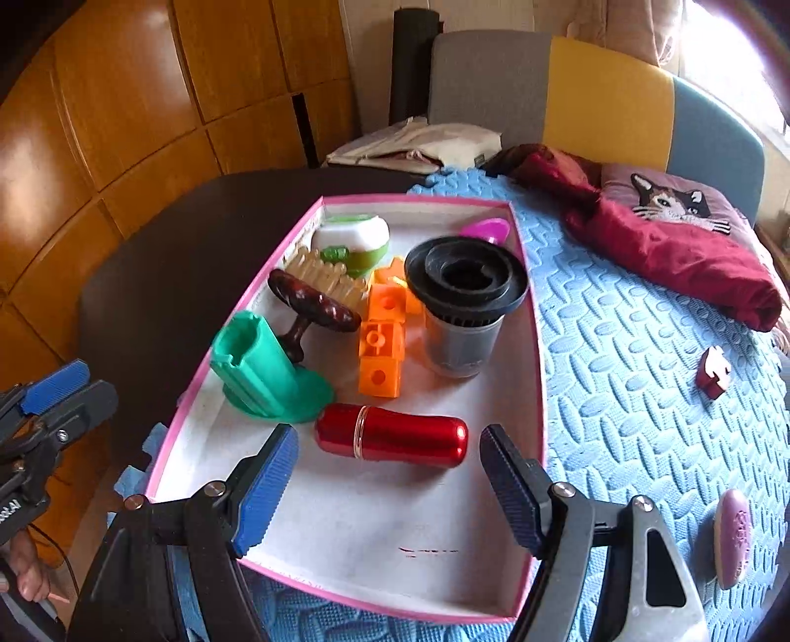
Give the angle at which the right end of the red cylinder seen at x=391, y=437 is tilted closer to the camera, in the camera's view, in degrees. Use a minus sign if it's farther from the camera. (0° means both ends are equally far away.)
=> 9
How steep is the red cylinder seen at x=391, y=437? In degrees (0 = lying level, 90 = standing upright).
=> 2 degrees
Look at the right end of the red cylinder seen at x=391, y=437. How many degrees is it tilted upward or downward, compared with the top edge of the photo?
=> Down by 7 degrees
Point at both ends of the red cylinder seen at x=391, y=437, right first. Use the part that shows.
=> x=467, y=444 and x=314, y=426
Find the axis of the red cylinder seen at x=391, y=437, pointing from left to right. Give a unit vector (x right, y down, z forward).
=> x=0.98, y=0.06, z=-0.16
